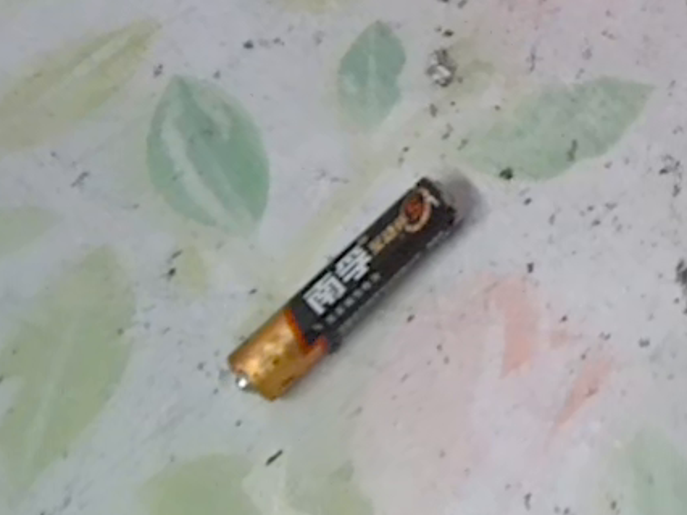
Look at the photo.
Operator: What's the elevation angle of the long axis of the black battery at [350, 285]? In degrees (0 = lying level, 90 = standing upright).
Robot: 1°
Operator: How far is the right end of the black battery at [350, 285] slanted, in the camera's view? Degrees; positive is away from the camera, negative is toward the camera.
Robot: -4
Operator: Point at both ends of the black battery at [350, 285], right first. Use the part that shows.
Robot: [448, 191] and [242, 388]
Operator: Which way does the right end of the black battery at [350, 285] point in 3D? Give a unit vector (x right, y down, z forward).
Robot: (0.72, -0.69, -0.05)
